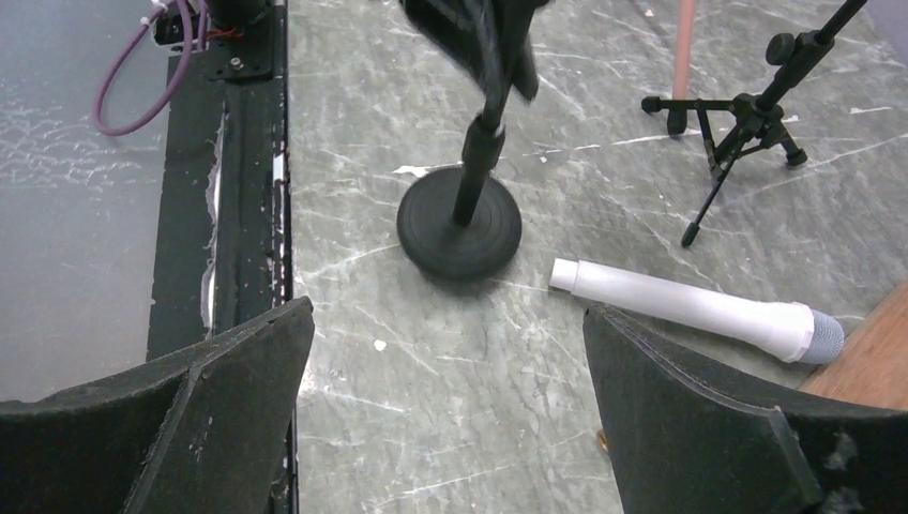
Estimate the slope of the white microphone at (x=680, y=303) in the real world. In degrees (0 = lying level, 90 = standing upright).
5 degrees.

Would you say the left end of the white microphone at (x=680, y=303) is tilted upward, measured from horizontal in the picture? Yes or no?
Yes.

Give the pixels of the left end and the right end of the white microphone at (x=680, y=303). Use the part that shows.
(x=552, y=270) and (x=843, y=346)

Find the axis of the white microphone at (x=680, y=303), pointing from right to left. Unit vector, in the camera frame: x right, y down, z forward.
[-0.95, -0.25, 0.20]

